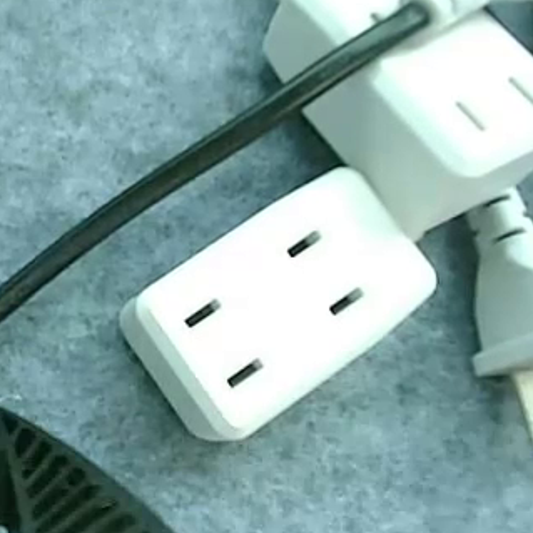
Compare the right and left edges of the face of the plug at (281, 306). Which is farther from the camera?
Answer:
The right edge.
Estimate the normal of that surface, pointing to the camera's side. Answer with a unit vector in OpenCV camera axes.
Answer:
x=0.38, y=-0.22, z=-0.90
